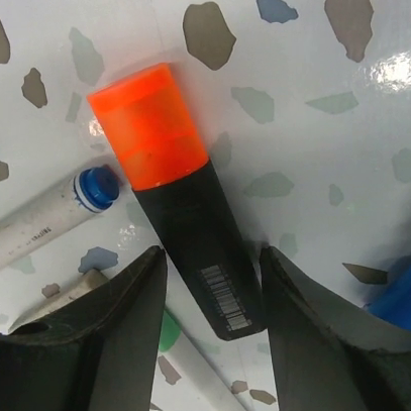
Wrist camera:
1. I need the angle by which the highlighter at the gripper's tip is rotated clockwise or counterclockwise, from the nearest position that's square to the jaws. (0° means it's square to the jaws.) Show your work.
Ends: upper x=128, y=76; lower x=246, y=337
Axis, lower to upper (right, down, forward): (-0.36, -0.84, -0.41)
Fingers: (0.02, -0.77, 0.64)
Result: Counterclockwise by 22 degrees
